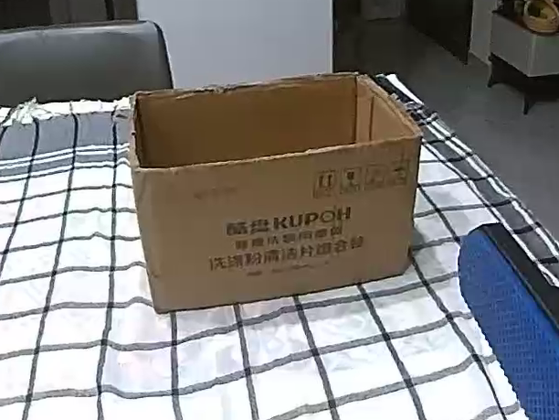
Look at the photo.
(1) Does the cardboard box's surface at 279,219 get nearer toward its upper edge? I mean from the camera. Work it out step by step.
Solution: Normal (right, down, forward): (0.22, 0.58, -0.79)
Result: yep
